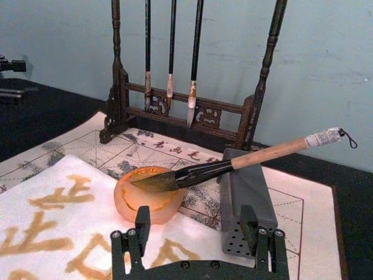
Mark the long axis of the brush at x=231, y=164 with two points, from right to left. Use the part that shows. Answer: x=344, y=132 and x=133, y=192
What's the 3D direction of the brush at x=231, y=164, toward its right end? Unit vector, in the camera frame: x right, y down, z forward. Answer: [0.89, -0.31, -0.35]
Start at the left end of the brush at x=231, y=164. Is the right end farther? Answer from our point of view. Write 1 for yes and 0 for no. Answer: 0
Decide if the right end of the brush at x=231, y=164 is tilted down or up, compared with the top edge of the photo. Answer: Up
